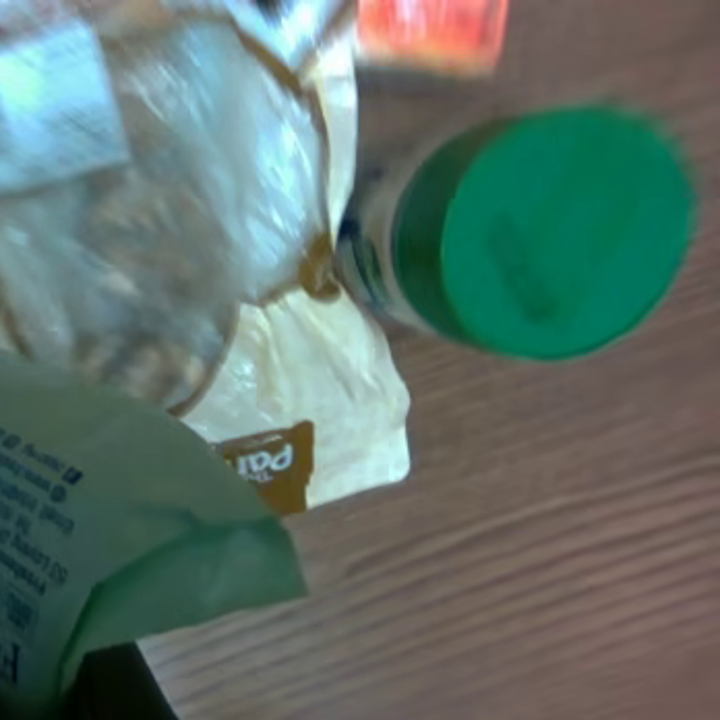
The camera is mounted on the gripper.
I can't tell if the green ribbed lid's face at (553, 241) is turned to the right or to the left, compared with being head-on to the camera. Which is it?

to the right

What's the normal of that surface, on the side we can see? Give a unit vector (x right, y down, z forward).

x=0.38, y=0.20, z=-0.90

